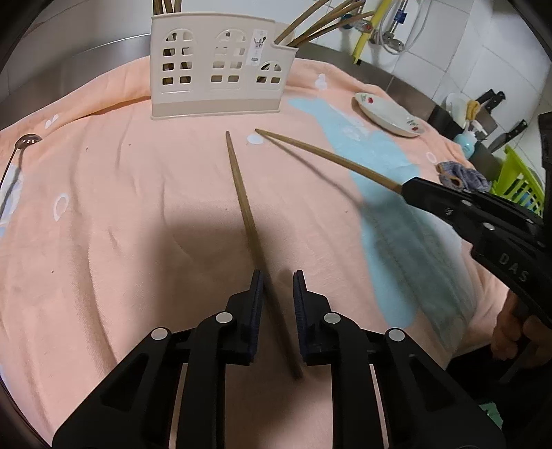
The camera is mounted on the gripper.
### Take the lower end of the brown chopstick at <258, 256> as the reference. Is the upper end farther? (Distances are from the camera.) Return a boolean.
True

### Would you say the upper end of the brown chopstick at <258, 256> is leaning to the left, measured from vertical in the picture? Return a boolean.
True

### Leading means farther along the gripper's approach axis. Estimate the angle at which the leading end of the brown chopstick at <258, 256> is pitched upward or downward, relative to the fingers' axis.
42° up.

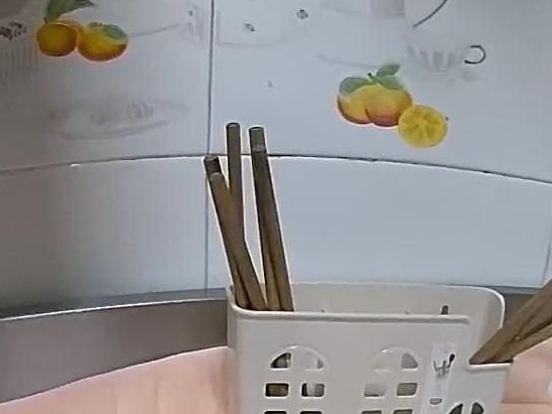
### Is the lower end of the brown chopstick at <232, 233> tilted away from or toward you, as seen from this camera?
Away.

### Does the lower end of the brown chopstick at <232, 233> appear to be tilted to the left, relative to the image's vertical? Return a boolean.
False

